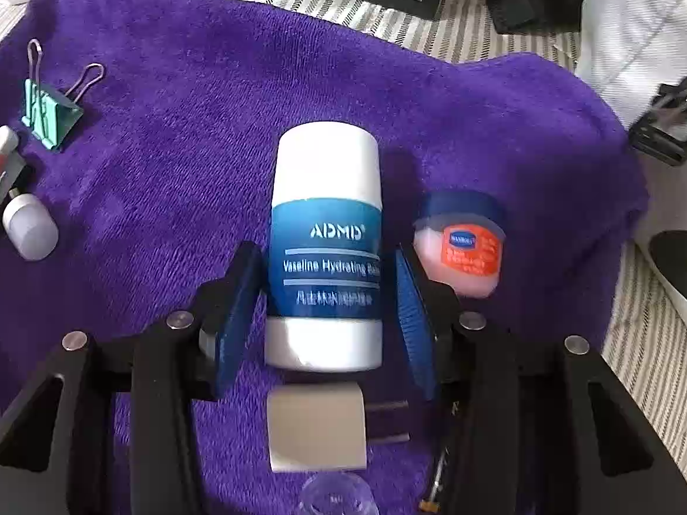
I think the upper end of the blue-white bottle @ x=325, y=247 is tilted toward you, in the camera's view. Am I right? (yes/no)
No.

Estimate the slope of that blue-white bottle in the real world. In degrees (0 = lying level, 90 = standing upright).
3°.

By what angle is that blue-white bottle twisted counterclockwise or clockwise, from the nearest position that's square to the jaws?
Clockwise by 1°.

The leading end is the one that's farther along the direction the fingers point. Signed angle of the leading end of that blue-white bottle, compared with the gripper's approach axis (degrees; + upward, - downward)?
51

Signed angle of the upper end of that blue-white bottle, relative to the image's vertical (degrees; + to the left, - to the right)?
-1

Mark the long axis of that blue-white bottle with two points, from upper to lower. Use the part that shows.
x=327, y=122 and x=323, y=371

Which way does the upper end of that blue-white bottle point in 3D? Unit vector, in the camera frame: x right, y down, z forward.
[0.00, -0.99, 0.15]

